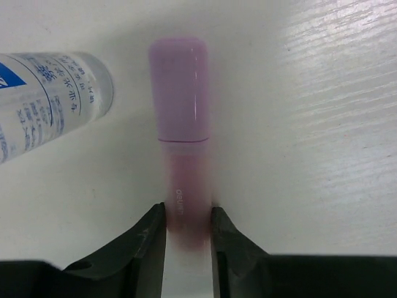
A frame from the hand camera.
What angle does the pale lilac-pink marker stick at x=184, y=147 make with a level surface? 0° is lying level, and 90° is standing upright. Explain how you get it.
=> Ends: upper x=177, y=38; lower x=192, y=249
Axis, lower to upper (right, down, forward): x=-0.05, y=-0.95, z=-0.31
Up: x=-0.17, y=0.31, z=-0.94
Result: 0°.
